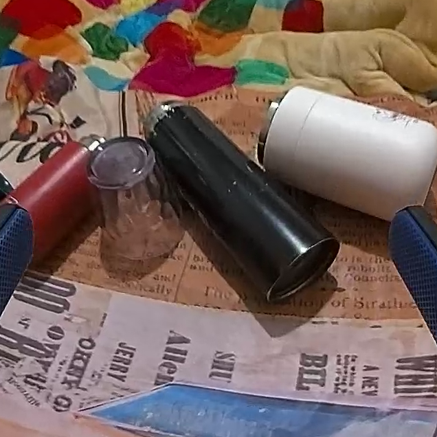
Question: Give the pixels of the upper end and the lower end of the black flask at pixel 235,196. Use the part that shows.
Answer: 156,109 and 316,282

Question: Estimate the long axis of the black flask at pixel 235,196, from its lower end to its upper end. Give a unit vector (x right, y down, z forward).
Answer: [-0.53, -0.65, 0.55]

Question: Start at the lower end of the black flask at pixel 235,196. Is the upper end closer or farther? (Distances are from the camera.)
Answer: Farther

